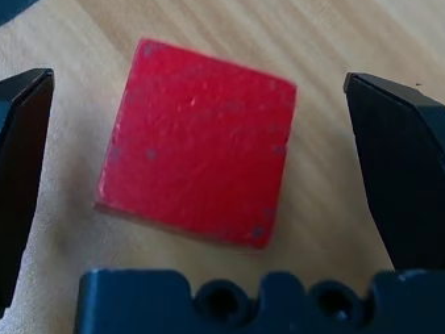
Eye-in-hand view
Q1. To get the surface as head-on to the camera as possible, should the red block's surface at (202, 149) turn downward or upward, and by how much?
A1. turn it downward by 9 degrees

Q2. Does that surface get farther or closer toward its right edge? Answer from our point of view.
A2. farther

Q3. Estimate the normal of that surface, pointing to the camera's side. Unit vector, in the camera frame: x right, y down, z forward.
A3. (0.23, -0.12, -0.97)

